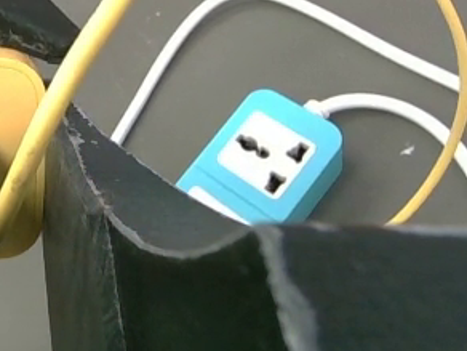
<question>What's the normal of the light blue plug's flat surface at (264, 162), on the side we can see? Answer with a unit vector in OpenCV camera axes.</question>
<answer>[-0.07, -0.36, -0.93]</answer>
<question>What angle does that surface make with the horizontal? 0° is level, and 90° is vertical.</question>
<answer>3°.</answer>
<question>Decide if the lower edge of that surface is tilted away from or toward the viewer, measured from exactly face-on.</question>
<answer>Toward.</answer>
